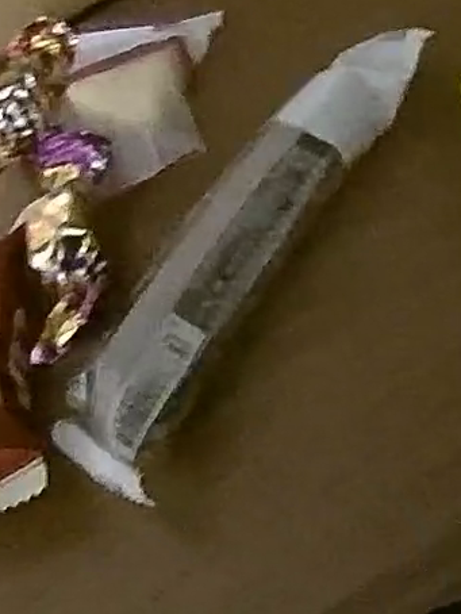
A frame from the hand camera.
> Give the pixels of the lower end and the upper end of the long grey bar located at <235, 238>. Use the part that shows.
<80, 472> and <419, 23>
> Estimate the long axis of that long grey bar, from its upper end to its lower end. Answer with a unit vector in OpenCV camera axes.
[-0.58, 0.77, -0.27]
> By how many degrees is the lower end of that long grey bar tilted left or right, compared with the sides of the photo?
37° left.
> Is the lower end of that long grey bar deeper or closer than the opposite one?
Closer.
